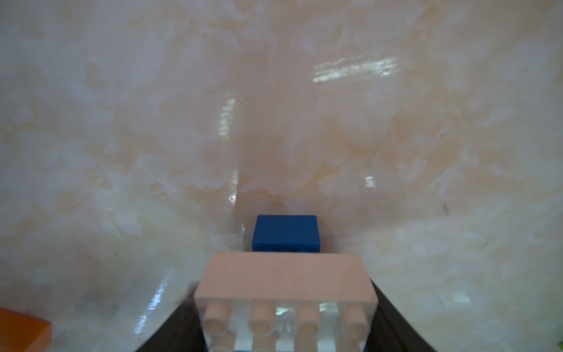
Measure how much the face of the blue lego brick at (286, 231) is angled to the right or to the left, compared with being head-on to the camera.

right by 1 deg

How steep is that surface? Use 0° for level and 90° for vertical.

89 deg

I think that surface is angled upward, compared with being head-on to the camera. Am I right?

yes

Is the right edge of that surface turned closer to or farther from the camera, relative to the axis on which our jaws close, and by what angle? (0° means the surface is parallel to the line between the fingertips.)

0 deg

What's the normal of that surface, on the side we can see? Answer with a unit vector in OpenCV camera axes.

(0.00, -0.91, -0.41)

